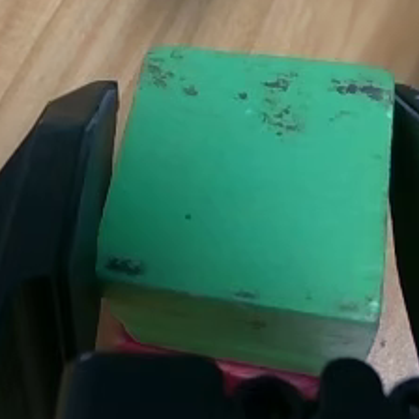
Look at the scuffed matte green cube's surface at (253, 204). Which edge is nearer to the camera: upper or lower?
Lower

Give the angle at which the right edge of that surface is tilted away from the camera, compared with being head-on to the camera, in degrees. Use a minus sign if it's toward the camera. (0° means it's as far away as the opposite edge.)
-1

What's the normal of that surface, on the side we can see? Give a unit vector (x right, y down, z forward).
[-0.06, -0.36, -0.93]

